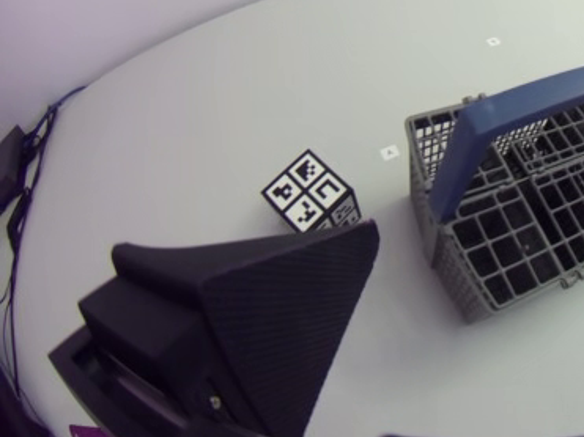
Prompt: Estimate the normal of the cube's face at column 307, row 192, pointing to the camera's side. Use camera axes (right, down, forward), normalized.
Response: [-0.29, -0.37, -0.88]

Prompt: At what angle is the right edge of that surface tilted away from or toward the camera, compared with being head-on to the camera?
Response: toward by 15 degrees

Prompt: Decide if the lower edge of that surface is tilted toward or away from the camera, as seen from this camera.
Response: toward

